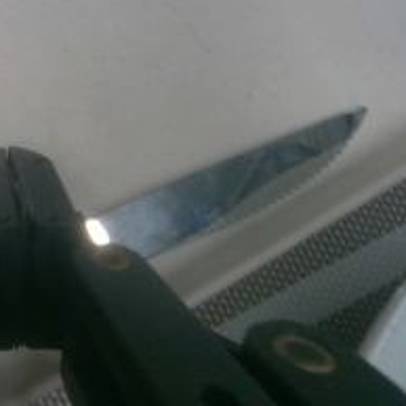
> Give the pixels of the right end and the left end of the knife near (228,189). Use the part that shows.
(373,118) and (113,245)
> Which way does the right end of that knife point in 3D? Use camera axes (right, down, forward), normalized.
(0.80, -0.45, 0.40)
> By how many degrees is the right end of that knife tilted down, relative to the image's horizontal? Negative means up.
-26
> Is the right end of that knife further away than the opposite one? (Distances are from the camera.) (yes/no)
Yes.
